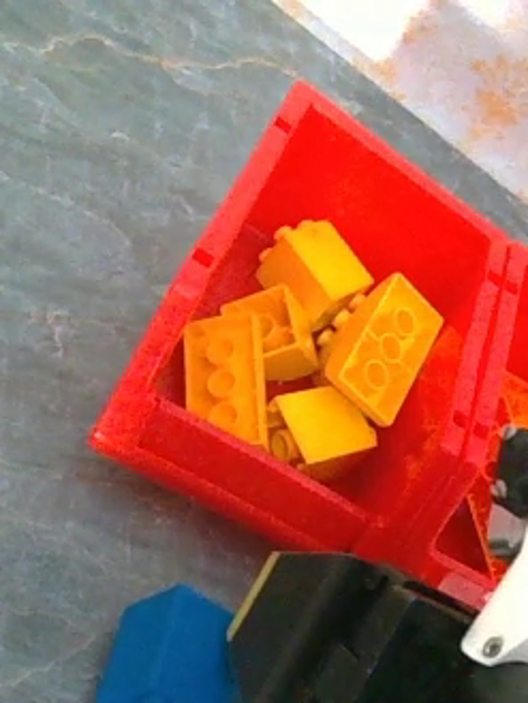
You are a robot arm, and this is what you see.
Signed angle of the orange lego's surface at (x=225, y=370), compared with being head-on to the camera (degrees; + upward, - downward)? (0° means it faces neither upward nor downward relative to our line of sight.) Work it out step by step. Normal (right, down, forward): (-0.23, -0.47, -0.85)
Result: 28
